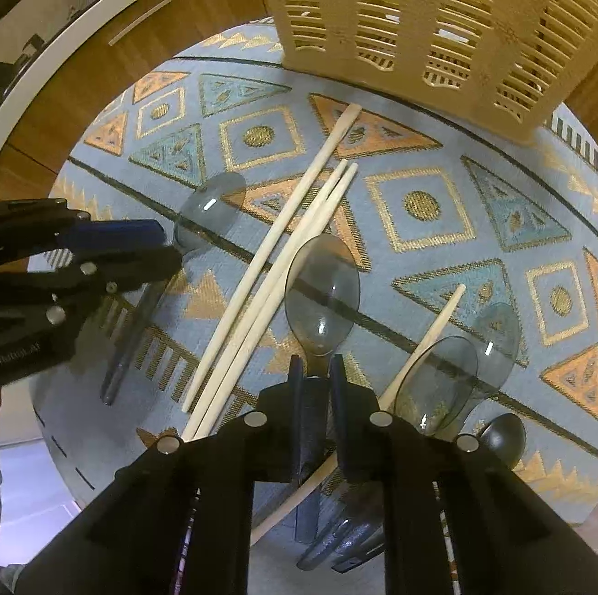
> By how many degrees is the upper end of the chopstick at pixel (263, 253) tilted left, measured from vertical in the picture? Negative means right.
-29
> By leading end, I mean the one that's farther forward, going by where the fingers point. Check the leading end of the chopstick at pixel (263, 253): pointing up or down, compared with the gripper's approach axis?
up
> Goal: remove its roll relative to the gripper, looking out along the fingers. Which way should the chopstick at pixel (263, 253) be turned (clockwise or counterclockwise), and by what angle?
turn it counterclockwise by 29 degrees
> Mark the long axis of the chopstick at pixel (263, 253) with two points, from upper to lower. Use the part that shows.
(358, 104) and (184, 412)
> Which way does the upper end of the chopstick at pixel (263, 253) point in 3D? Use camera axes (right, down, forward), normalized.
x=0.48, y=-0.88, z=0.00
